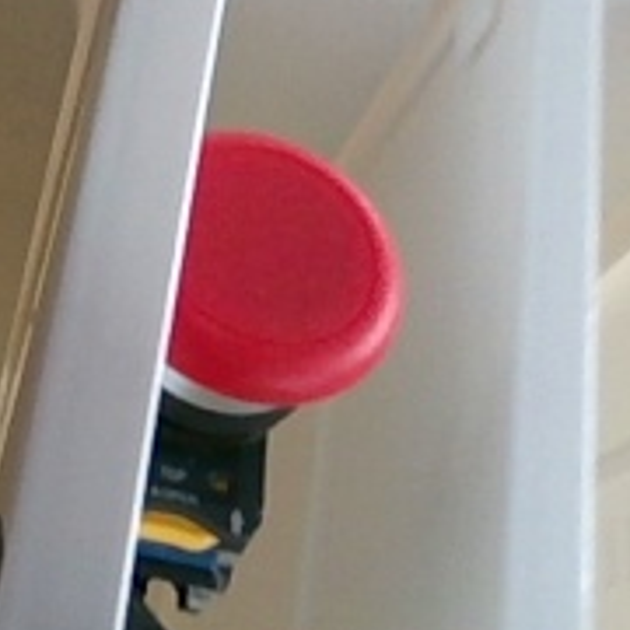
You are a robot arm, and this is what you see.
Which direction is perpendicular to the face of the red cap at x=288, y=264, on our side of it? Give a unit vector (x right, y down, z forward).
(0.27, -0.43, -0.86)
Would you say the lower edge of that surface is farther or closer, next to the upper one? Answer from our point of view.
Closer
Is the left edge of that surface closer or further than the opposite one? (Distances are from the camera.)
Closer
